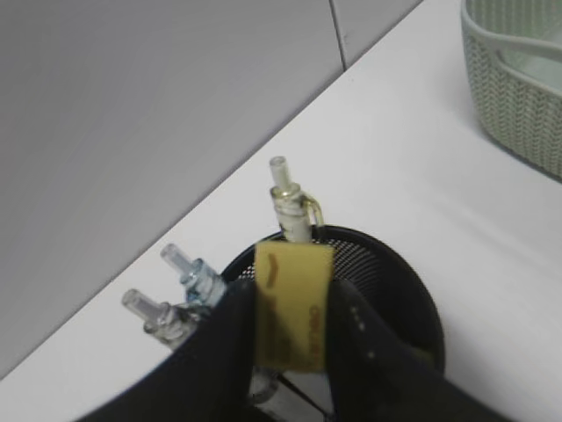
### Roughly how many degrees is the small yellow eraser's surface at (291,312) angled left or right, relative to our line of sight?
1 degree left

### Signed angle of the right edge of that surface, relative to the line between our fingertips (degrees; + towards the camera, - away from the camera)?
2

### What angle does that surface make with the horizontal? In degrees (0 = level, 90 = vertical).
35 degrees

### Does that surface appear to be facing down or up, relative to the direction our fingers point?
Up

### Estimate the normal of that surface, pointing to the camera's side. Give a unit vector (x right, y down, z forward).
x=-0.05, y=0.02, z=-1.00

